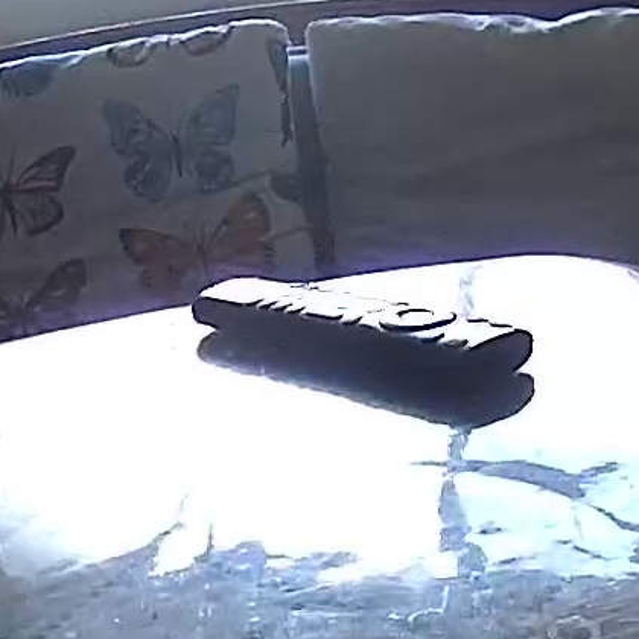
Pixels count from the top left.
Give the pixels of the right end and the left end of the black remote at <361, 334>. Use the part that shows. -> <531, 359> and <191, 313>
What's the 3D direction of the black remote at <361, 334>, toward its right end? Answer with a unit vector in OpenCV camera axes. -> (0.71, 0.10, -0.69)
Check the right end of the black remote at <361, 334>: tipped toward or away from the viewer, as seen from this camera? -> Toward
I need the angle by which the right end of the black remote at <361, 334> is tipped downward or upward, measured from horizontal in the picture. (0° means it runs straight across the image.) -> Down by 8°
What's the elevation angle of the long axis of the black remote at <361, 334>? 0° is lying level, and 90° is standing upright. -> 2°
